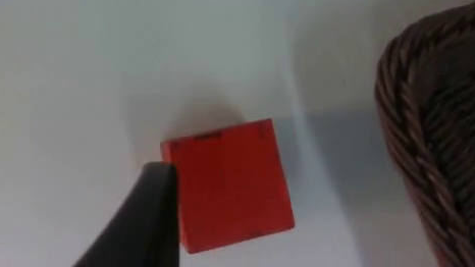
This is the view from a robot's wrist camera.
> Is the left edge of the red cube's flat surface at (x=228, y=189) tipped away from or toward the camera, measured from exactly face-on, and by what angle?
10° toward the camera.
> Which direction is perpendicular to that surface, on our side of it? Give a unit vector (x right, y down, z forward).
(0.19, -0.05, -0.98)
